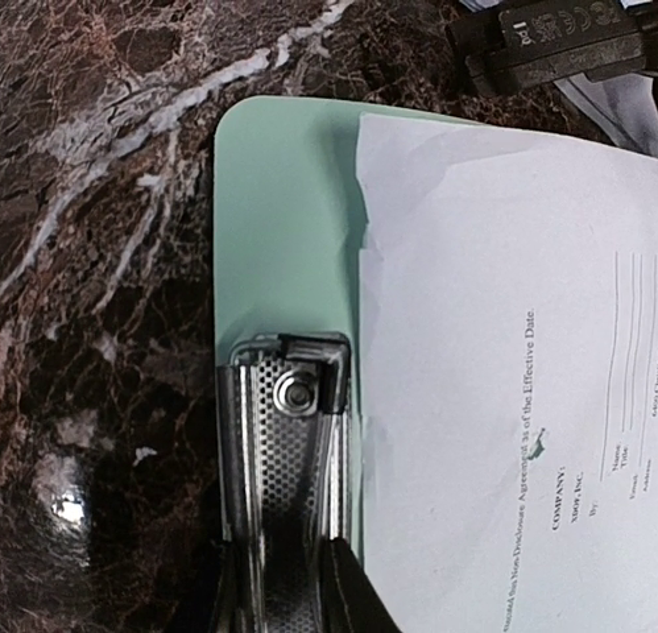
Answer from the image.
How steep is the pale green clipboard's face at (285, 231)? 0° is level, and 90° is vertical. 7°.
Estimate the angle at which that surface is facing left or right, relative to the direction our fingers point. 6° right.
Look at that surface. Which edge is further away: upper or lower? Upper.
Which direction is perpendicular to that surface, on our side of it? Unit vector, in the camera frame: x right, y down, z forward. x=0.20, y=-0.10, z=-0.97
